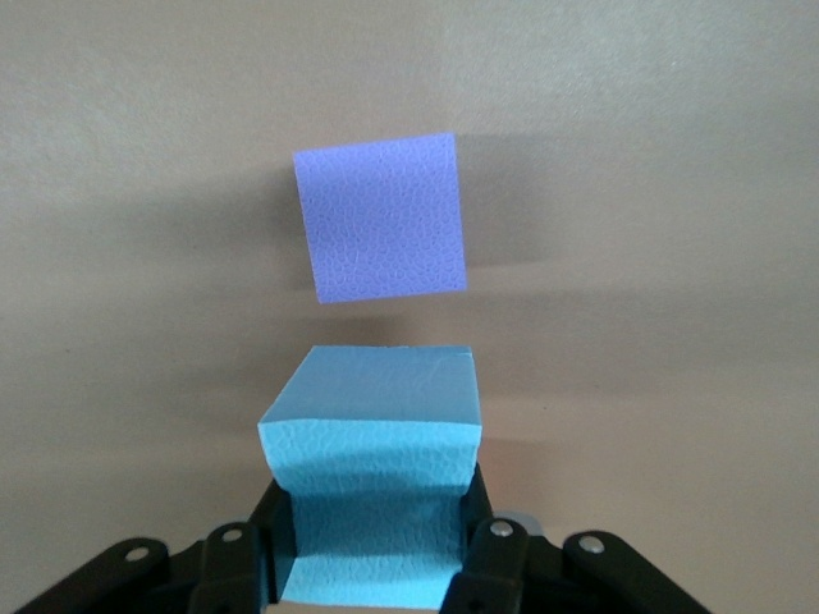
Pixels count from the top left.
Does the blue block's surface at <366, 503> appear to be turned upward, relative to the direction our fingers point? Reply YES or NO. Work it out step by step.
Normal (right, down, forward): (-0.09, 0.28, -0.96)
Fingers: (0.00, -0.11, 0.99)
Result: NO
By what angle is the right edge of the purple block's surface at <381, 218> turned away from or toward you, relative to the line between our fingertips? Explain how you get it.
Normal (right, down, forward): (-0.07, 0.31, -0.95)
Line between the fingertips: (1.00, -0.01, 0.00)
Result: 5° toward me
